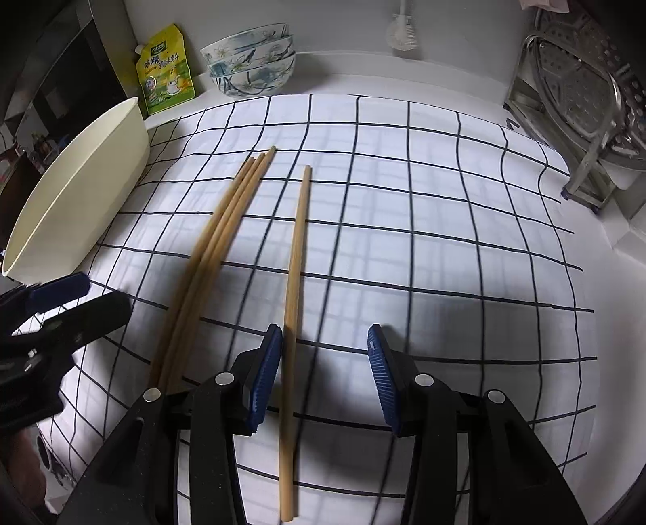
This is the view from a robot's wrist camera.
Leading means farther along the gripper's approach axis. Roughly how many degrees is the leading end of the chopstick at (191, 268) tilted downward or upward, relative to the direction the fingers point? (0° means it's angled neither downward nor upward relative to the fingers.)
upward by 51°
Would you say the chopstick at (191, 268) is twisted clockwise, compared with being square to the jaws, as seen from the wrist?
yep
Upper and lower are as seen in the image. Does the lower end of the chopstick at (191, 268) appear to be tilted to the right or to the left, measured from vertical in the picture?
to the left
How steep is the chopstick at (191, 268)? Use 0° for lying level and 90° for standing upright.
1°
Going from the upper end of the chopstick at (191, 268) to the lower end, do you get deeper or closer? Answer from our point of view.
closer
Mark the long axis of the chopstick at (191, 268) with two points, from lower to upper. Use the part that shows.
(150, 388) and (252, 157)
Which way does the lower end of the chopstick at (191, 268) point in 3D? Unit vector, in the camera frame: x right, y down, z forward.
x=-0.23, y=0.86, z=-0.45
